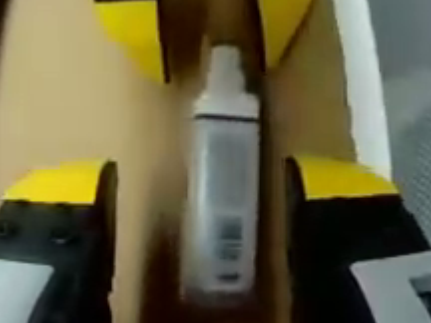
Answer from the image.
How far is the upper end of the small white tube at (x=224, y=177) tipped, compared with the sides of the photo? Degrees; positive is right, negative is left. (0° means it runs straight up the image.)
3
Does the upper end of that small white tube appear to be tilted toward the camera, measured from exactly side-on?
no
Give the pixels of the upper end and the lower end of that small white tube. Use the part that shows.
(x=229, y=44) and (x=217, y=306)
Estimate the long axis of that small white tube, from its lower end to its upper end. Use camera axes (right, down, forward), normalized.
x=0.05, y=-0.98, z=0.21
